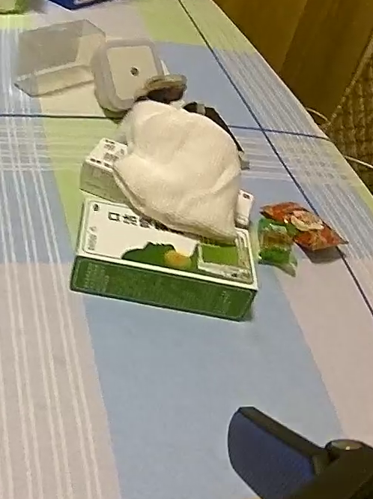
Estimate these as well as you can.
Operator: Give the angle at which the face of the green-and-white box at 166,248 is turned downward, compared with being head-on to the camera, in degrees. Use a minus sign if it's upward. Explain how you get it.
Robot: Normal (right, down, forward): x=0.30, y=-0.69, z=-0.66
Result: -46
